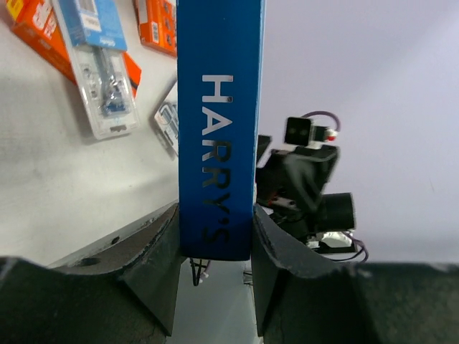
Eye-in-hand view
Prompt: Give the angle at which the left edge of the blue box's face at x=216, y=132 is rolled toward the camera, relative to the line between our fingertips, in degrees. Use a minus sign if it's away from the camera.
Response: -3

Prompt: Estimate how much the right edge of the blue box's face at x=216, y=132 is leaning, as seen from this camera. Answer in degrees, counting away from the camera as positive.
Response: -6

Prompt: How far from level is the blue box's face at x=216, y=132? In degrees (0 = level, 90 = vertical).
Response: 76 degrees

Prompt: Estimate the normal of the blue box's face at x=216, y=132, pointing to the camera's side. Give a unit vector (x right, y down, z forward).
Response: (-0.07, 0.23, -0.97)

